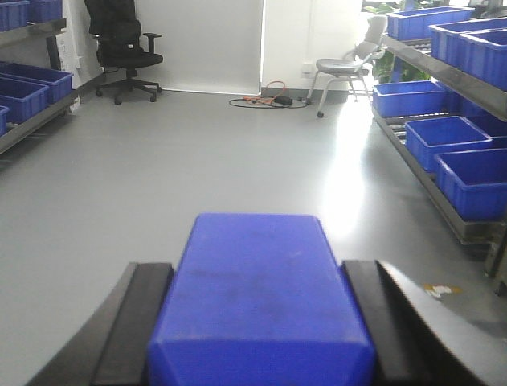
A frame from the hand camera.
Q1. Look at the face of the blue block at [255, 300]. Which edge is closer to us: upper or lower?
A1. Lower

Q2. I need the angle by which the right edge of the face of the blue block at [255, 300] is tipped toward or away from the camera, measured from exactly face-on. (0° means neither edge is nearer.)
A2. Away by 1°

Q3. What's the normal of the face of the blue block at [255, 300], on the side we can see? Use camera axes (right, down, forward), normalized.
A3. x=0.01, y=-0.91, z=-0.42

